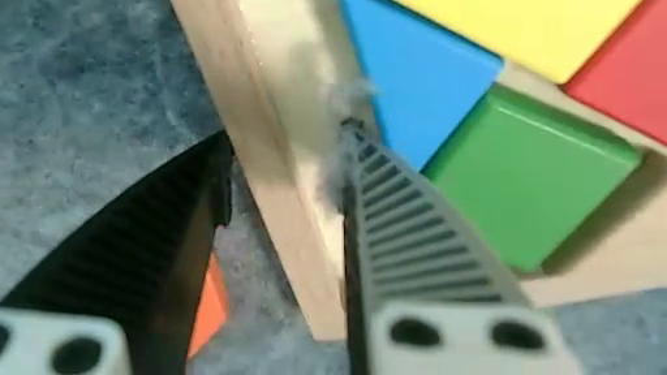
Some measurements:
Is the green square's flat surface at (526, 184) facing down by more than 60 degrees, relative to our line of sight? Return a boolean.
false

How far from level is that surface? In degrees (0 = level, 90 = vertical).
2 degrees

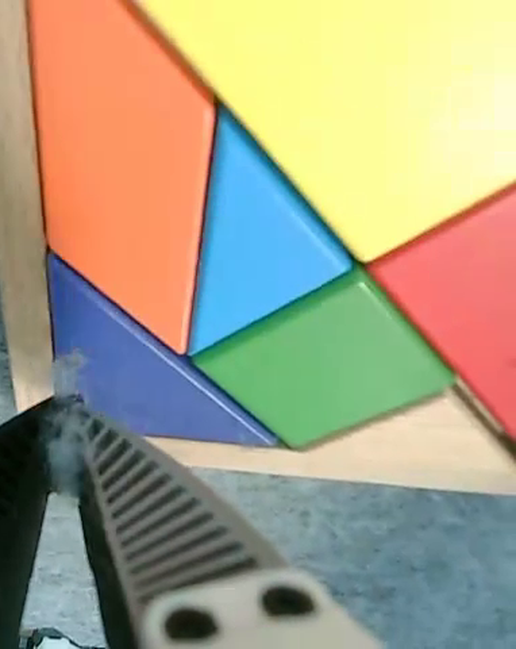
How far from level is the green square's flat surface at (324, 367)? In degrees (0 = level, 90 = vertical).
1 degree

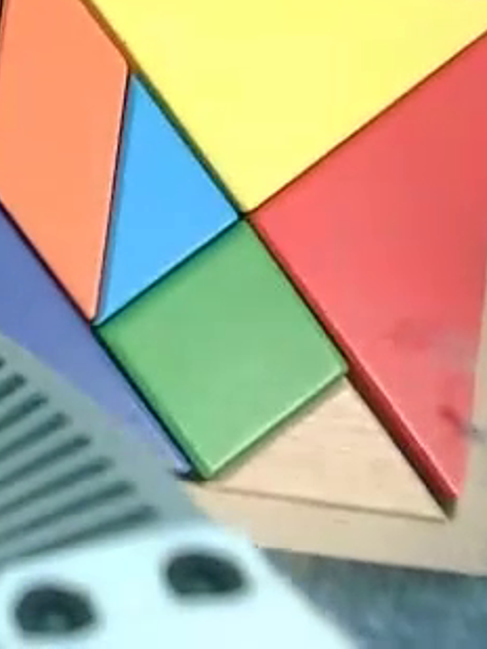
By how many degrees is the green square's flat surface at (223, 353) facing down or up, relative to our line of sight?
down by 10 degrees

